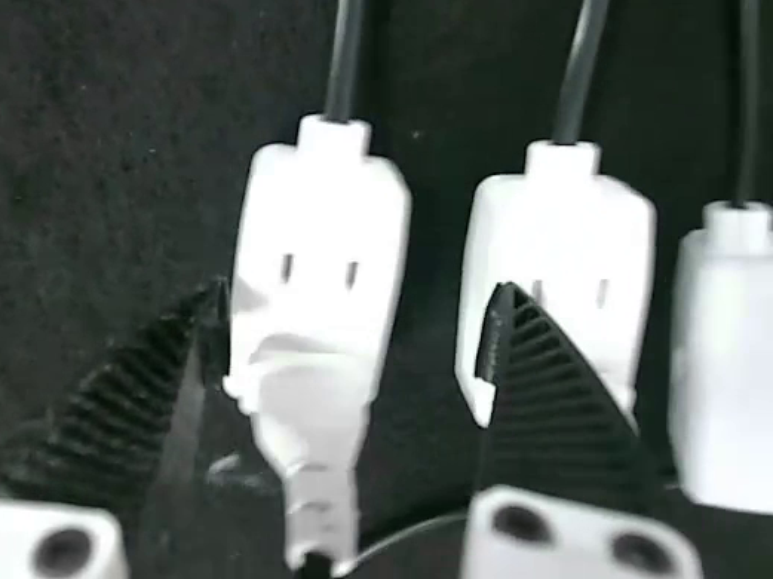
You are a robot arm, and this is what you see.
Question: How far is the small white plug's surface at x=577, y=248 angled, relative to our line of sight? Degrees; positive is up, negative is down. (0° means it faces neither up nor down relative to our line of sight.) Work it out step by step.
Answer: Normal (right, down, forward): x=0.01, y=0.08, z=-1.00
Result: -1

